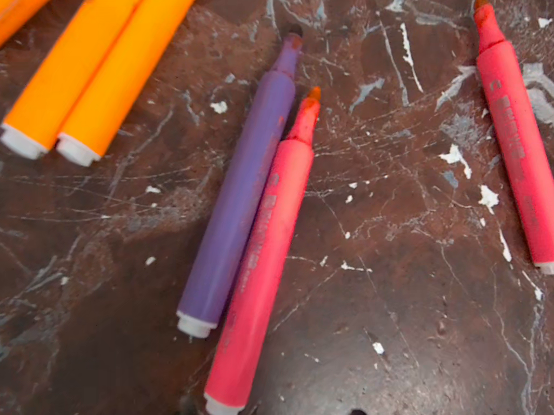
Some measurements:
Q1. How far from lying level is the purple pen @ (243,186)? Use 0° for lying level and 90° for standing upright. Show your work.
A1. Ends: lower (192,336); upper (298,27)
Axis, upper to lower (right, down, forward): (-0.32, 0.92, -0.22)
Up: (0.19, -0.17, -0.97)
Result: 0°

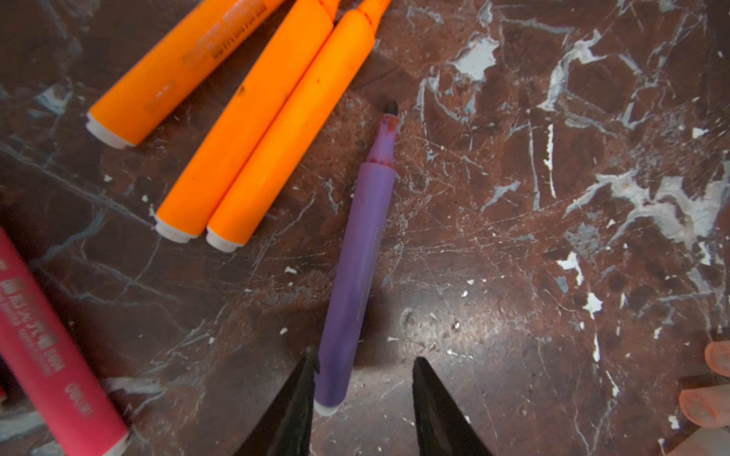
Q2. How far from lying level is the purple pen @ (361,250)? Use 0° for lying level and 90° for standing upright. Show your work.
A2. Ends: upper (394,102); lower (324,414)
Axis, lower to upper (right, down, forward): (0.23, -0.97, -0.06)
Up: (0.10, 0.08, -0.99)
Result: 0°

